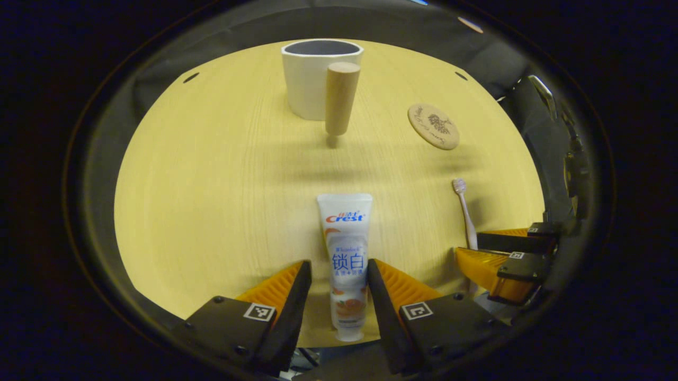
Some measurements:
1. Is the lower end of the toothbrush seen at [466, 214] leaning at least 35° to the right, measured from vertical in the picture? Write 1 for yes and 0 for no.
0
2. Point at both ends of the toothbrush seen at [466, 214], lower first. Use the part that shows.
[473, 250] and [455, 178]
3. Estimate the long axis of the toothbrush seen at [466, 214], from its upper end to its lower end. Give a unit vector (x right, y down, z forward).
(0.19, 0.94, -0.28)
